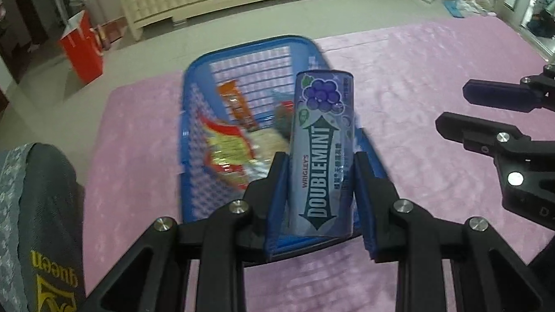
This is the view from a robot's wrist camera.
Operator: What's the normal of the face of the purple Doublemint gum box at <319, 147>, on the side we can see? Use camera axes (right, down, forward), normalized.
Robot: [-0.19, -0.18, -0.97]
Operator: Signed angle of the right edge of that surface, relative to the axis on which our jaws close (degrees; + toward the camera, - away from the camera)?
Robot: 3
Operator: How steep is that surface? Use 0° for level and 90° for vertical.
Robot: 20 deg
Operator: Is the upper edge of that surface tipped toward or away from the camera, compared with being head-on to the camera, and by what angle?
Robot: 12 deg away from the camera
